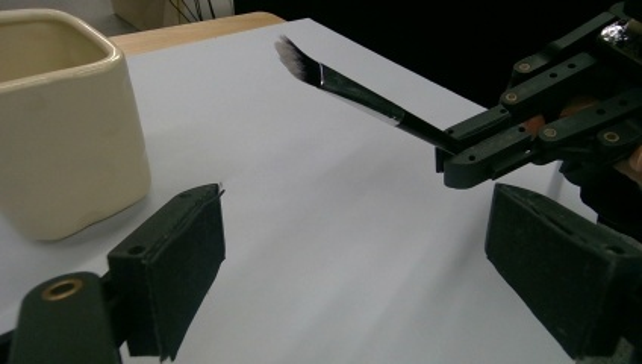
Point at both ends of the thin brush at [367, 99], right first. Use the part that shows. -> [462, 150] and [273, 50]
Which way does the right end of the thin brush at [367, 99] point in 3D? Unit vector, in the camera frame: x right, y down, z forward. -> [0.74, 0.19, 0.64]
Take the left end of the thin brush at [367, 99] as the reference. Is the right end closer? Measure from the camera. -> No
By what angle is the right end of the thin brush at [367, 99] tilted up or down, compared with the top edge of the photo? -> Down by 28°
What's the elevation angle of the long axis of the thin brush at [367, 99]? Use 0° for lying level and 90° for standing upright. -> 25°
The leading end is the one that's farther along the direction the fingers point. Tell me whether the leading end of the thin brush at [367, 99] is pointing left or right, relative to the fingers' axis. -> Right
